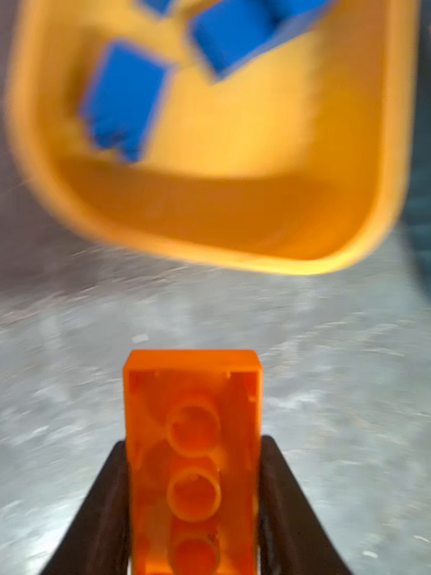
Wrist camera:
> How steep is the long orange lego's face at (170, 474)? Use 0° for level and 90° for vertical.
19 degrees.
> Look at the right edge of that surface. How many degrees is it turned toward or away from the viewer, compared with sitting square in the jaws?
Toward the viewer by 6 degrees.
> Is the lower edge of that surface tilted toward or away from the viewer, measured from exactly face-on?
Away from the viewer.
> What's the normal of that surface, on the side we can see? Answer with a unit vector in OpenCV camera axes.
x=-0.03, y=0.08, z=-1.00
